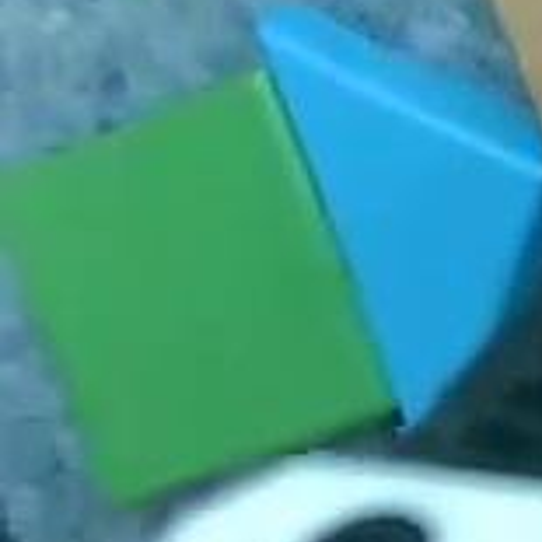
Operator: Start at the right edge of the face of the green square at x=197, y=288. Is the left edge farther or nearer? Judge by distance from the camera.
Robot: farther
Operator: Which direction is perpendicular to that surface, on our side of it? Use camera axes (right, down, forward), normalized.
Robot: x=-0.60, y=0.27, z=-0.76
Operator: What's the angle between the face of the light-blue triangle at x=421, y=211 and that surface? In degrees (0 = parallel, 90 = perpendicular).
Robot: 2°
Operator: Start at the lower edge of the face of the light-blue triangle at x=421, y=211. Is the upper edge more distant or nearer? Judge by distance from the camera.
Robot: nearer
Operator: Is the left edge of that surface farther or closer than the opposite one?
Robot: farther
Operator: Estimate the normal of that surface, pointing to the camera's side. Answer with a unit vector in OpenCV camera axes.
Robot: x=-0.61, y=0.30, z=-0.73
